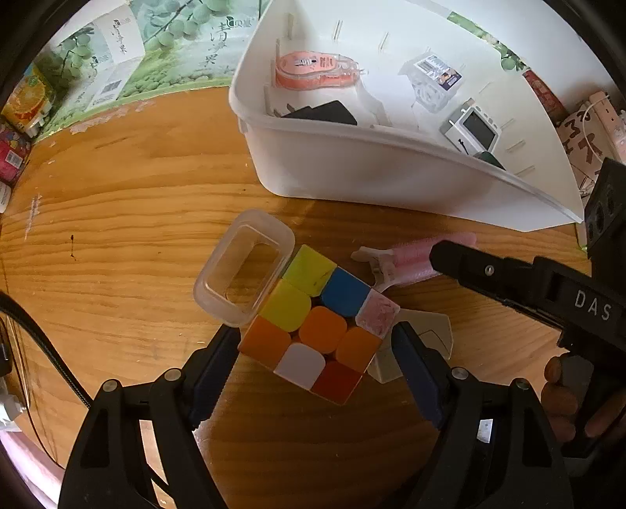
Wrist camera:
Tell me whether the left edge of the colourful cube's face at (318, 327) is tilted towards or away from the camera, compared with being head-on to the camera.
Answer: towards the camera
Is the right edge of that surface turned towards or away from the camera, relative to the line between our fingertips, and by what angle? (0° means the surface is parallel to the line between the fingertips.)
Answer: 8 degrees away from the camera
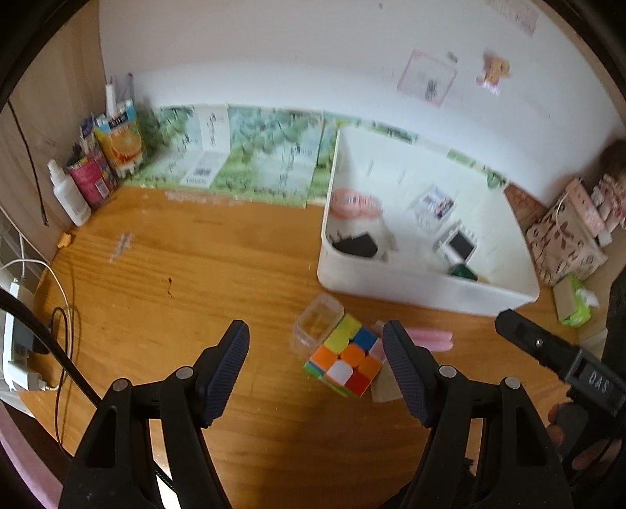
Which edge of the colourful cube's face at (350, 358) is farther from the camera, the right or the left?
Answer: the right edge
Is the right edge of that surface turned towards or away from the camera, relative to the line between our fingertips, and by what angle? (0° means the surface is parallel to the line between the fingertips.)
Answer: 8 degrees away from the camera
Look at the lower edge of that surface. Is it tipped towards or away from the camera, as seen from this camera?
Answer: towards the camera
